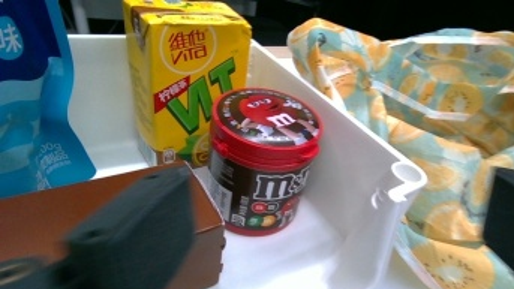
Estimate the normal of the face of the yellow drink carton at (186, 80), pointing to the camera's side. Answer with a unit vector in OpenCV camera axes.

[0.52, 0.53, -0.67]

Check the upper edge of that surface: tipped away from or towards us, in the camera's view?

Towards

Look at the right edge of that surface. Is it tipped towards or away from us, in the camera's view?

Away

